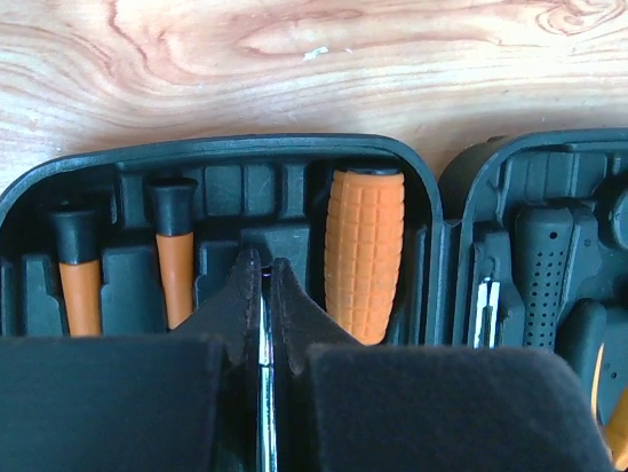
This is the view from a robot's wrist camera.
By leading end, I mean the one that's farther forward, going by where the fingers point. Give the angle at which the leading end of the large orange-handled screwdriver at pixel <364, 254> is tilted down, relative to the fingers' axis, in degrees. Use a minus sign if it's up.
-52

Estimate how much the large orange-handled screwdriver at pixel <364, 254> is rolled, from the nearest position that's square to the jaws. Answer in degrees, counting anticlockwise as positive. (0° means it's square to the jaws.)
-1

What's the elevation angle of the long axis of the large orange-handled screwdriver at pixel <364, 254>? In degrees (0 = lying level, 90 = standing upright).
1°

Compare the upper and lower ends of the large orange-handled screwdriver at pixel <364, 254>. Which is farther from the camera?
lower

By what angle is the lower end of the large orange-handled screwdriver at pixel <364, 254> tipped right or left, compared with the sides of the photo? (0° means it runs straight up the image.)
left by 5°

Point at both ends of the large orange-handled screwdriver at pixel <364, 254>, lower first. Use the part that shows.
<357, 343> and <371, 167>

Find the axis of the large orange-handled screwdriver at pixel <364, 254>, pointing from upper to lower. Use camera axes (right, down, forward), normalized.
x=-0.05, y=0.96, z=0.26

